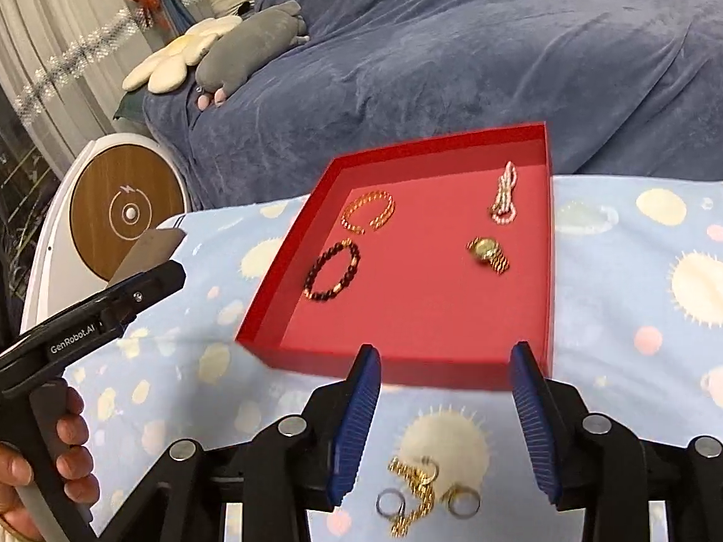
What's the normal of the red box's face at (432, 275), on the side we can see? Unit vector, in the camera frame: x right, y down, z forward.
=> (-0.43, -0.60, -0.67)
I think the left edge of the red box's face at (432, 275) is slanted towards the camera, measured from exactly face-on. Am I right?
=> No.
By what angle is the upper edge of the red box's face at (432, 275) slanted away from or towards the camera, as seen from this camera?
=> Away from the camera by 38°.
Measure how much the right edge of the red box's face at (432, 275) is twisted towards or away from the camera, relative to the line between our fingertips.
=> Towards the camera by 17°.
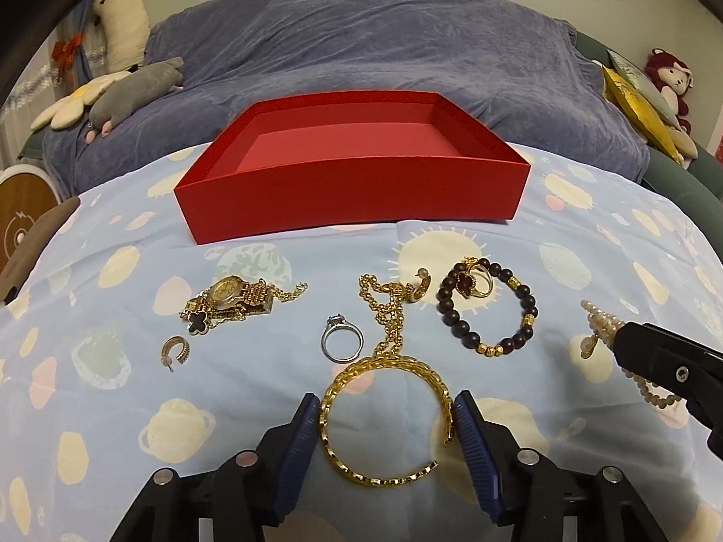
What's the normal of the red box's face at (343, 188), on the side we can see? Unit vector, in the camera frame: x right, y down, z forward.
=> (0.09, 0.70, -0.71)
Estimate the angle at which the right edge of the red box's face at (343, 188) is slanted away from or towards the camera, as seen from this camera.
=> Away from the camera by 2°.
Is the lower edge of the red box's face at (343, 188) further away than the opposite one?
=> Yes.
